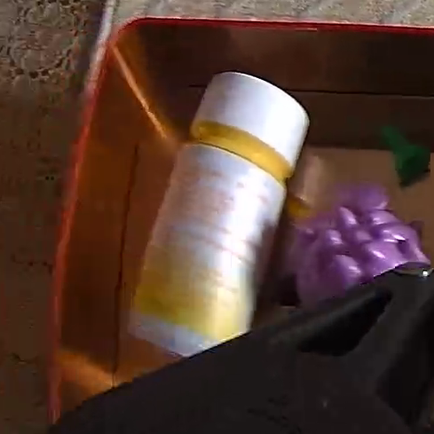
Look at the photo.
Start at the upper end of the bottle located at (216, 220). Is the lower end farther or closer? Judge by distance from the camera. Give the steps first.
Ends: lower (176, 360); upper (269, 83)
Axis, upper to lower (right, down, forward): (-0.36, 0.90, -0.23)
Result: Closer
